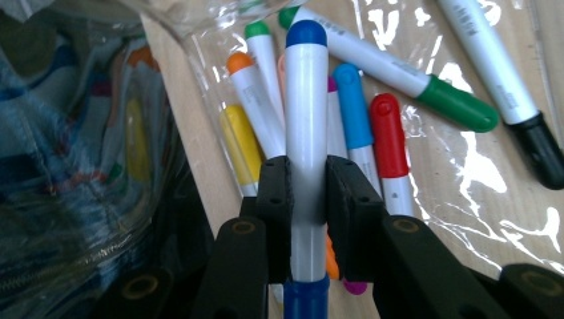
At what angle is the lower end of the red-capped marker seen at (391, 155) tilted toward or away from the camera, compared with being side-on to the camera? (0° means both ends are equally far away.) 5 deg away
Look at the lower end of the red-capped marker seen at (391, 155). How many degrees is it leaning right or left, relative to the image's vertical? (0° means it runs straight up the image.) 10 deg right
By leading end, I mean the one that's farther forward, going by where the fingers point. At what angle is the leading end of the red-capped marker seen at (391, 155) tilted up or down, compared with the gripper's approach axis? 74 deg up
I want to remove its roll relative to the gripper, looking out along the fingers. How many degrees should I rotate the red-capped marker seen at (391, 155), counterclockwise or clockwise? Turn it 11 deg clockwise
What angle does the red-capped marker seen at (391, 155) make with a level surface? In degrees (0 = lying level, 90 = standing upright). 6 deg
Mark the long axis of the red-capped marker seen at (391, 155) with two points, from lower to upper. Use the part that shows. (401, 216) and (381, 94)
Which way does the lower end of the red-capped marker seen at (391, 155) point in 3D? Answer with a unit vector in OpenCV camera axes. x=0.18, y=0.98, z=0.04
